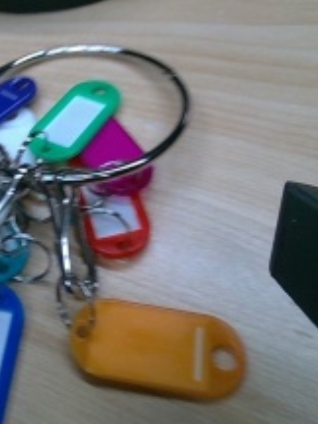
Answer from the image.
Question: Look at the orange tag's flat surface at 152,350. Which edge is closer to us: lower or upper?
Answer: The lower edge

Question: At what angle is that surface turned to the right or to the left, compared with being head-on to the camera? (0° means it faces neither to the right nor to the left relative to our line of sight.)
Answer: To the right by 5°

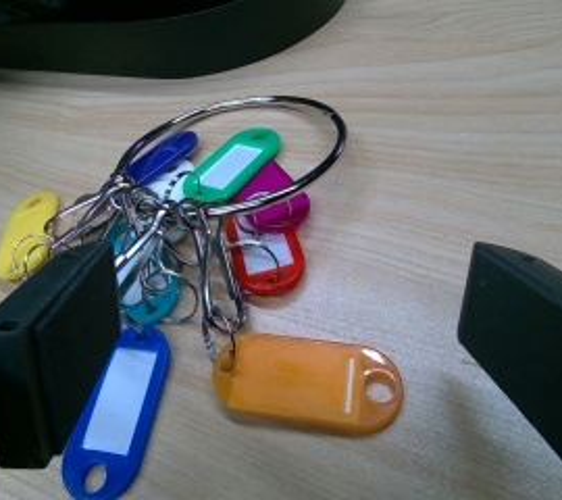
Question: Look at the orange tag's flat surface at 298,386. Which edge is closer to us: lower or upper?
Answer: The lower edge

